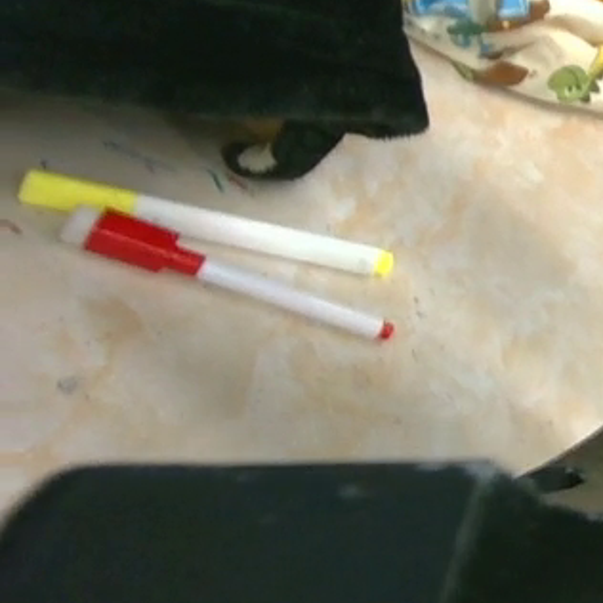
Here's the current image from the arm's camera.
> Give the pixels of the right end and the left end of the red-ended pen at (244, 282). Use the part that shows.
(391, 335) and (67, 219)
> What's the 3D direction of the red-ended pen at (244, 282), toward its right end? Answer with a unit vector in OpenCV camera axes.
(0.90, 0.40, 0.15)
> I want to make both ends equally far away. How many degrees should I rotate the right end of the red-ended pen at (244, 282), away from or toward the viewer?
Turn it toward the viewer by 6°.
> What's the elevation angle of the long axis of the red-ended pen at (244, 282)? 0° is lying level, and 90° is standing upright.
2°.
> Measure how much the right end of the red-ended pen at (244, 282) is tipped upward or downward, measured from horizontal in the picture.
Downward by 20°.
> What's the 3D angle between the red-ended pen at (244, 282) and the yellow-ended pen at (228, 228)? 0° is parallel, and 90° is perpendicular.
11°.
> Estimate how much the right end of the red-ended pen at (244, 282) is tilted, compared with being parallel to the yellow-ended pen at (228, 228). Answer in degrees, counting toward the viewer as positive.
6
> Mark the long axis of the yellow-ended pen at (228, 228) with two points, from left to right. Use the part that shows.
(24, 180) and (392, 267)
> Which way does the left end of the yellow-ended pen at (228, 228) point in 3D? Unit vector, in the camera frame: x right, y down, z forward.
(-0.94, -0.24, -0.25)
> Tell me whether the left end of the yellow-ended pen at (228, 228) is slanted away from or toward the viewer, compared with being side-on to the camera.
Toward the viewer.
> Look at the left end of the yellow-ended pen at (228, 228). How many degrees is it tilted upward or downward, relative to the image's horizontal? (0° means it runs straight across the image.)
Upward by 13°.
